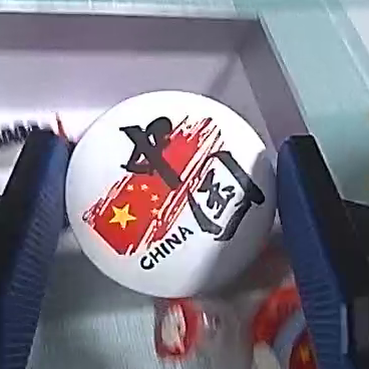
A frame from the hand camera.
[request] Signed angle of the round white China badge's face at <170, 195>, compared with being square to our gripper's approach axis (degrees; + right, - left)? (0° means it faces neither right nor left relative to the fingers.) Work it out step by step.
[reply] Normal (right, down, forward): (0.02, -0.18, -0.98)
Fingers: (-0.03, -0.53, 0.85)
Result: -1
